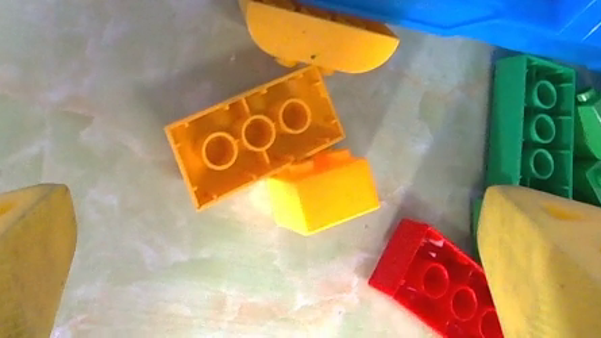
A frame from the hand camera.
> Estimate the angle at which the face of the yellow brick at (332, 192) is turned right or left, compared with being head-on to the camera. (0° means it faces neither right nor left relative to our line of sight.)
right by 25 degrees
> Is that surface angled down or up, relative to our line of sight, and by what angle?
down by 3 degrees
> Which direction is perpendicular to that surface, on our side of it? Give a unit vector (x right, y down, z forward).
(0.37, 0.01, -0.93)
